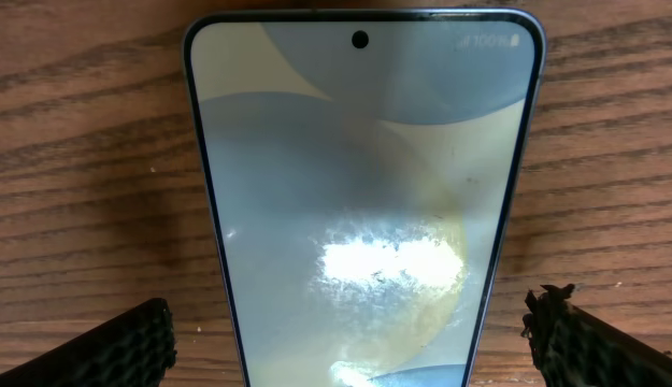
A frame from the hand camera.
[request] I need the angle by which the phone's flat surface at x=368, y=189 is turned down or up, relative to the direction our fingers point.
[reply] 0°.
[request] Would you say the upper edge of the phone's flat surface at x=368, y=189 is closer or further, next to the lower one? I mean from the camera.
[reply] Closer.
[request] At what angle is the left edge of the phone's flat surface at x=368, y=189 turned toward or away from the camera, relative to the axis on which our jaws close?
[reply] Away from the camera by 1°.
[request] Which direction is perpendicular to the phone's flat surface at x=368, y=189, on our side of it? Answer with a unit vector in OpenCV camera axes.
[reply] x=-0.04, y=0.44, z=-0.90
